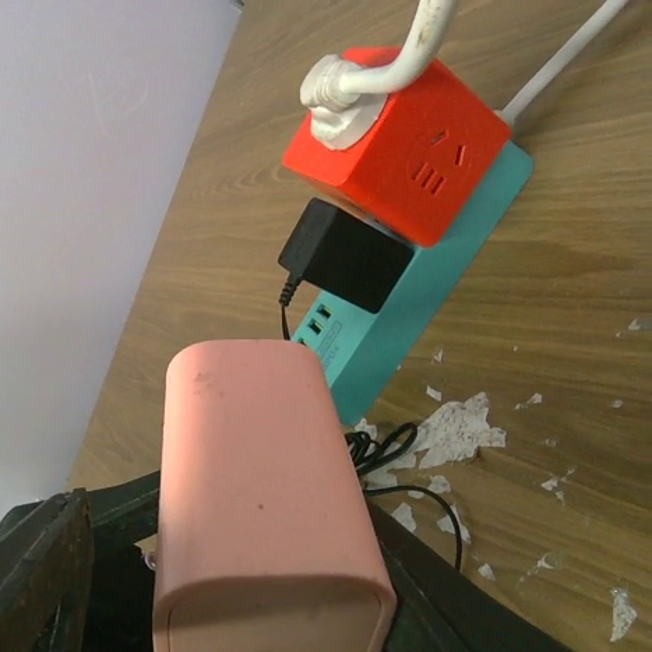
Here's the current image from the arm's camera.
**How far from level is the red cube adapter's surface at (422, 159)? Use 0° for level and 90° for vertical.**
90 deg.

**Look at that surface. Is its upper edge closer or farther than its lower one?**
Closer.

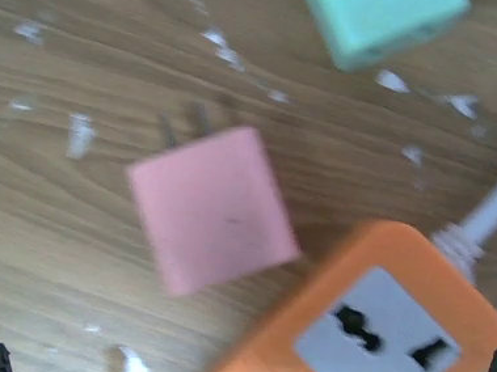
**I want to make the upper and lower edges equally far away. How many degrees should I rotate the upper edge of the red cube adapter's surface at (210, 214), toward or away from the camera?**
Turn it 2 deg toward the camera.

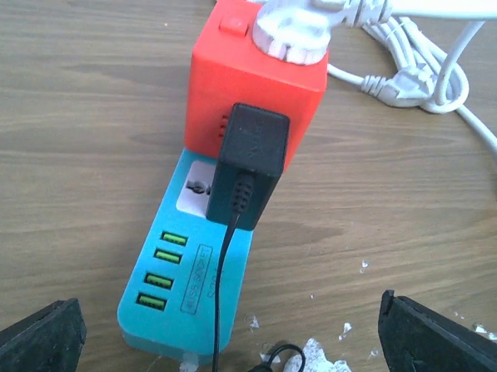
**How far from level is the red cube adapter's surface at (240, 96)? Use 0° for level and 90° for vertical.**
85 deg.

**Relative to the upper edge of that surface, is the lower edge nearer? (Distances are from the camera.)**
No.

